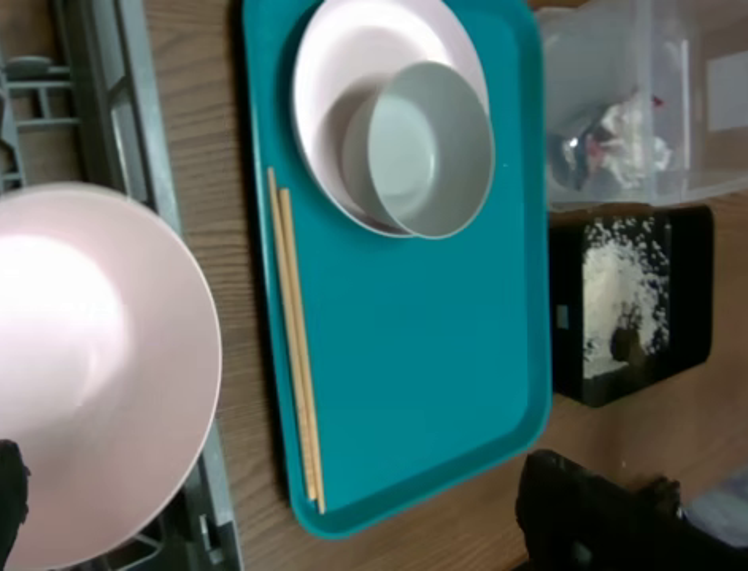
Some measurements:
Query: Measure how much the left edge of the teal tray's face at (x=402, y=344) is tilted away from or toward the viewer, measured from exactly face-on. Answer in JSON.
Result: {"direction": "toward", "degrees": 44}
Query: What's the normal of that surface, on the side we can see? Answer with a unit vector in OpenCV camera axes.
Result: x=0.65, y=0.06, z=-0.75
